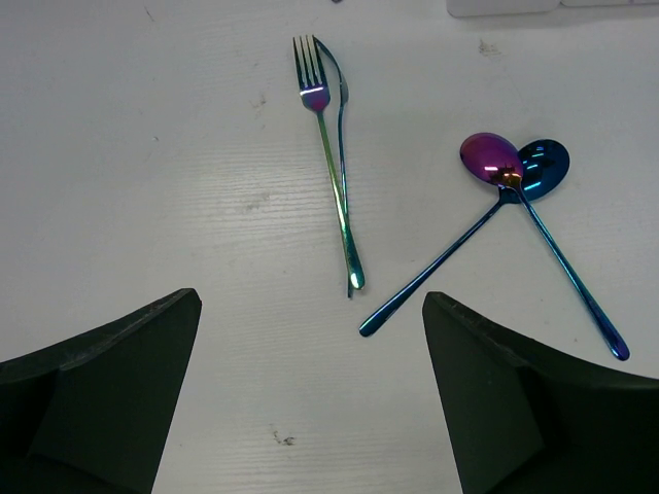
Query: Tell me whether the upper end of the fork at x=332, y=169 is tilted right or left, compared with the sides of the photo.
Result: left
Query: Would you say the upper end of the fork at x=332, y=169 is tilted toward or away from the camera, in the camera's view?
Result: away
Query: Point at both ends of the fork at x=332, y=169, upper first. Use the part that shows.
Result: x=301, y=36 and x=359, y=290
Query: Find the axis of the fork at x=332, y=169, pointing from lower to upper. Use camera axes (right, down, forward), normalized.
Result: [-0.21, -0.97, 0.14]
